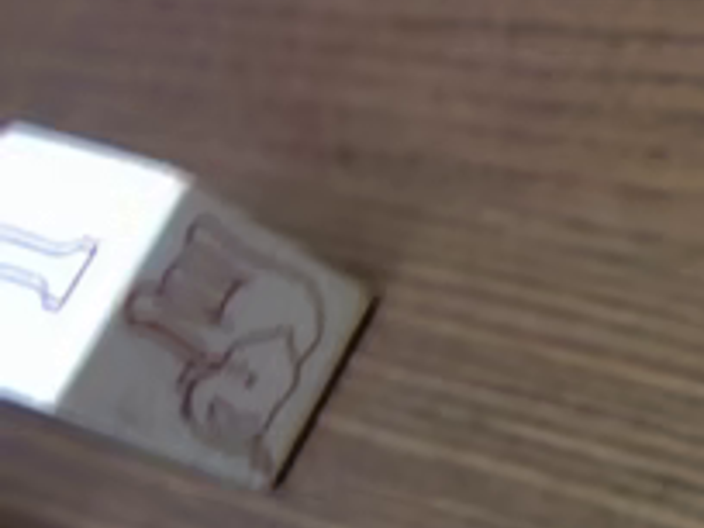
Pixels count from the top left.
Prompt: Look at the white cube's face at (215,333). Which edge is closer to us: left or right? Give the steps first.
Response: Normal (right, down, forward): x=0.63, y=0.19, z=-0.75
Result: Left

